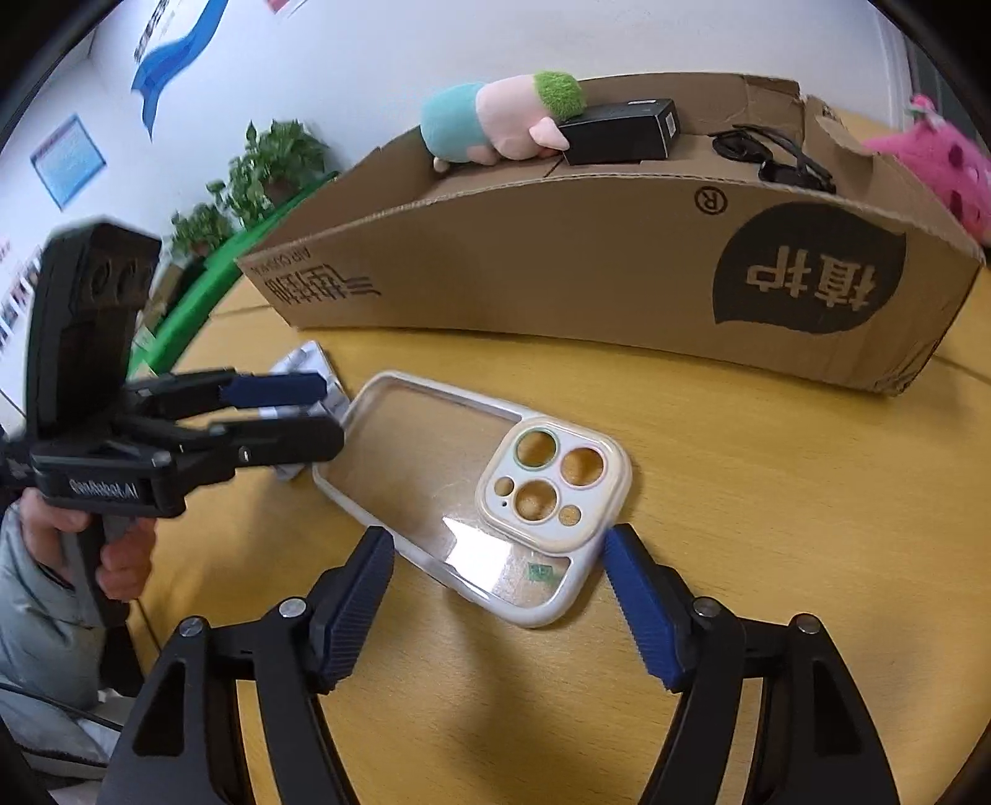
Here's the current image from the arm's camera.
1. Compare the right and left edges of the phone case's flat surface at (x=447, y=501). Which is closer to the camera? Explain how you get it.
Normal (right, down, forward): x=-0.37, y=-0.57, z=-0.73
Result: the right edge
